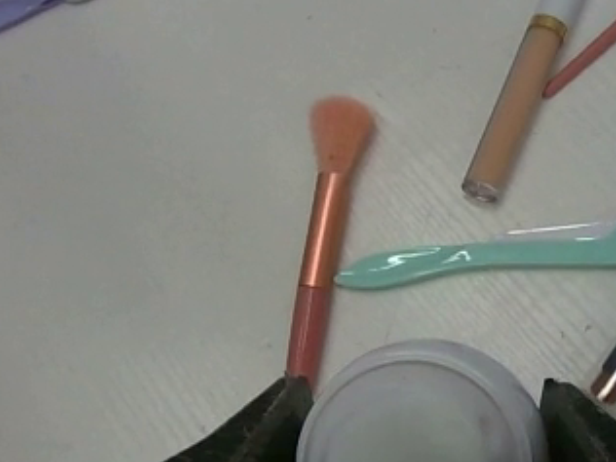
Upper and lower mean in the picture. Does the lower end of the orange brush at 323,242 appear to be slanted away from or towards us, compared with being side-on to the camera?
Towards

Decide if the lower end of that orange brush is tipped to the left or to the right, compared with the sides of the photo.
Left

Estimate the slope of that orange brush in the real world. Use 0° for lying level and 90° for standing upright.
1°

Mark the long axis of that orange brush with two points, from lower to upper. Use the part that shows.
299,385 and 349,97

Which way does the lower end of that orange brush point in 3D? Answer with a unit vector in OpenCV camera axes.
(-0.17, 0.96, -0.23)

